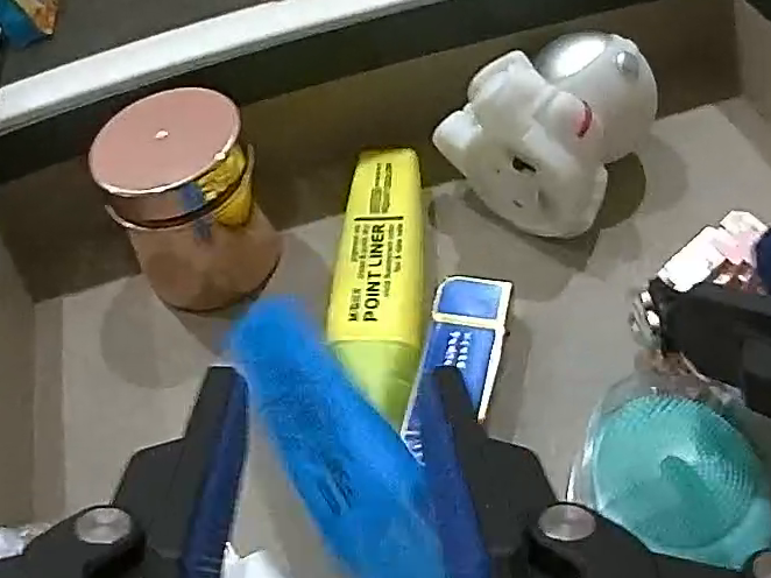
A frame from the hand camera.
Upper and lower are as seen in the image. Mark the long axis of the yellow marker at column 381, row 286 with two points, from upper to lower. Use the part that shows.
column 387, row 146 and column 374, row 424
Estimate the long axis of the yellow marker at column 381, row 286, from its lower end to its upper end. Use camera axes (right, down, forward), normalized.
x=0.03, y=-0.79, z=0.61
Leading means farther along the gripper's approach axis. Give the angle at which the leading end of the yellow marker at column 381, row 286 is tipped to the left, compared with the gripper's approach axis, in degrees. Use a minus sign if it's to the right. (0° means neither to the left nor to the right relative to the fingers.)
-6
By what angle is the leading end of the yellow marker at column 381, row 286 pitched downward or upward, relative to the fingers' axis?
30 degrees upward.
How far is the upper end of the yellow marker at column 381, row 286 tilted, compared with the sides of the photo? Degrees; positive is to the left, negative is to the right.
-3
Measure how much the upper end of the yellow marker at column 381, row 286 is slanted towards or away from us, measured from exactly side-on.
40 degrees away from us.
